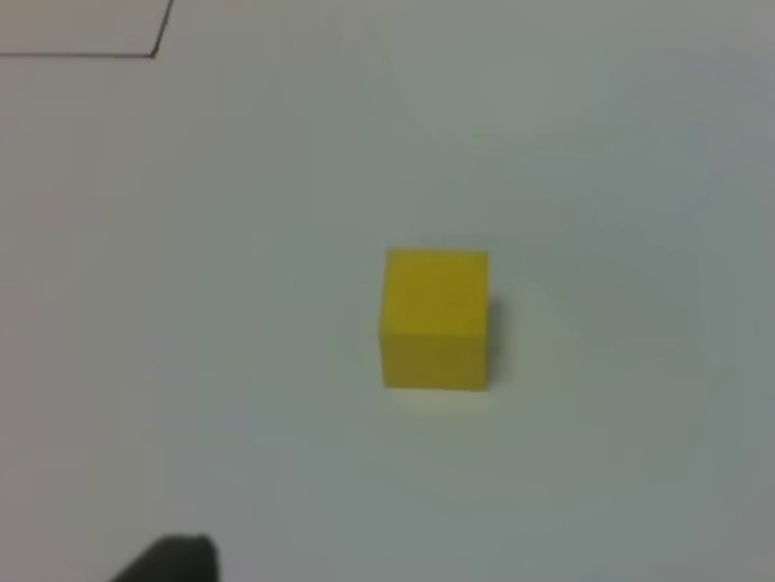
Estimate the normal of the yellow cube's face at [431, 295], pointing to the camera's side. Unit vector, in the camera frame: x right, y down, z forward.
[-0.05, -0.61, -0.79]
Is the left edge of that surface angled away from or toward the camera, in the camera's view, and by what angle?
away by 1 deg
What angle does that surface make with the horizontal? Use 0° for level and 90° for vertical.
1 deg
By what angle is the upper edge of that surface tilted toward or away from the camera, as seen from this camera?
away by 38 deg
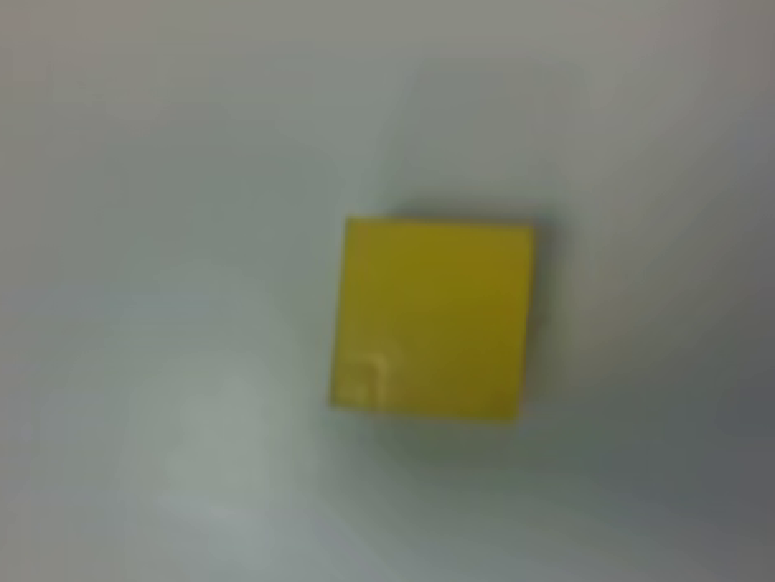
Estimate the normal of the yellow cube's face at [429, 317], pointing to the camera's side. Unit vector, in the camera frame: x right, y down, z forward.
[-0.08, -0.12, -0.99]
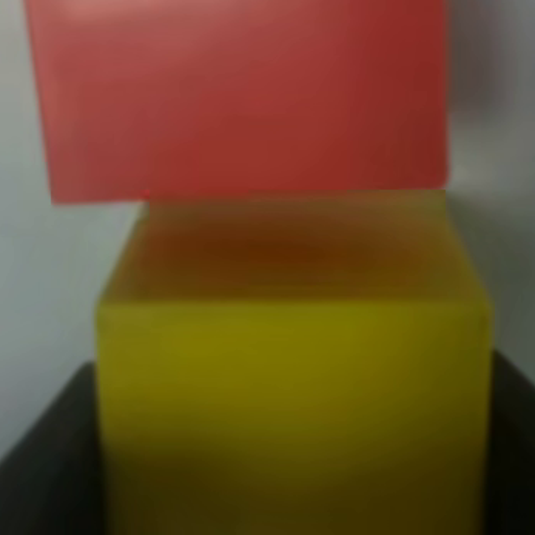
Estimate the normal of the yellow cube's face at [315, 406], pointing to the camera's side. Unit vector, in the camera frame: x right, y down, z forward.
[0.00, 0.29, -0.96]
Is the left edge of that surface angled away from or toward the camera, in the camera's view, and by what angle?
toward by 3 deg
